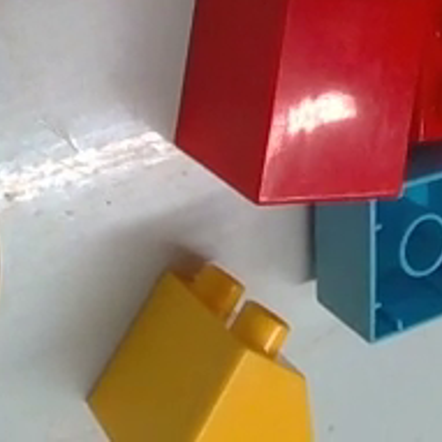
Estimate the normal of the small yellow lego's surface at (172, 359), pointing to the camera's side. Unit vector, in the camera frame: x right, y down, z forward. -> x=-0.68, y=-0.37, z=-0.63
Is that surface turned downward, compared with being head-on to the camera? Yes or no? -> no
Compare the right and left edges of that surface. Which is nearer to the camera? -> right
